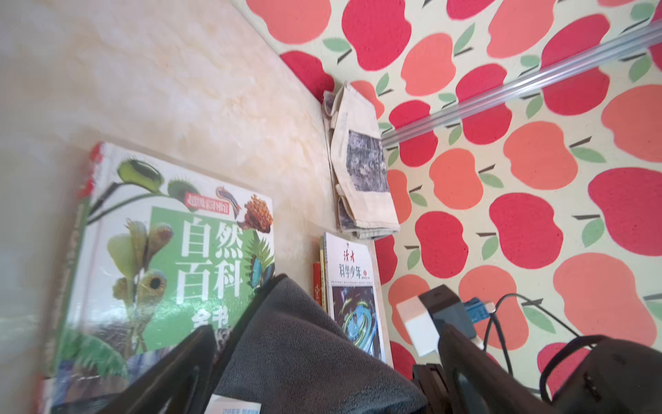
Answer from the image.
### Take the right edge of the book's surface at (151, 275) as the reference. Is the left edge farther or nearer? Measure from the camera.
nearer

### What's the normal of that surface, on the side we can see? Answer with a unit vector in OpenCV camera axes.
(0.86, -0.23, -0.45)

